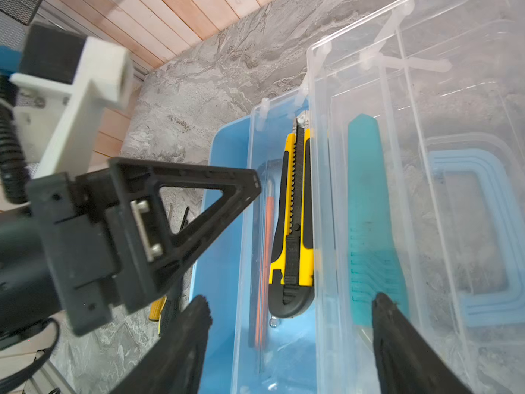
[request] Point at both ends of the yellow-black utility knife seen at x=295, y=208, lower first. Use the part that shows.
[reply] x=291, y=318 and x=299, y=111
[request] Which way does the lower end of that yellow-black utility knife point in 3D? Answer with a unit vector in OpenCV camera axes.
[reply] [-0.09, 0.95, -0.30]
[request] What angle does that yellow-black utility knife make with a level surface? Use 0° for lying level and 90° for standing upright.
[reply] 2 degrees.
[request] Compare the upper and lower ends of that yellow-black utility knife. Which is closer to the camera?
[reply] Lower.
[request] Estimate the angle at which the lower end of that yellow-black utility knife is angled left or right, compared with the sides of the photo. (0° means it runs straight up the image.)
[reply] Left by 2 degrees.
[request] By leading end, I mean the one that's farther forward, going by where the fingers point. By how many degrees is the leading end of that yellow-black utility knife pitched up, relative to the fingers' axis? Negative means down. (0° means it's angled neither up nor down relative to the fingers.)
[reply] 39
